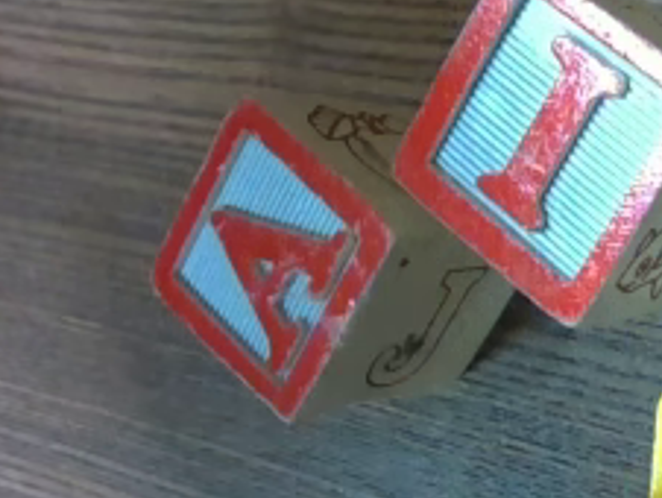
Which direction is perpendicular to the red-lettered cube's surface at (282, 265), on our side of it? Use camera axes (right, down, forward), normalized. x=-0.72, y=0.03, z=-0.69
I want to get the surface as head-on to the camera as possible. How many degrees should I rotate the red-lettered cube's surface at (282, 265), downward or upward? turn it 4° upward
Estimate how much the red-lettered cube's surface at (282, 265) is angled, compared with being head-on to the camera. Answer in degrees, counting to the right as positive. -48
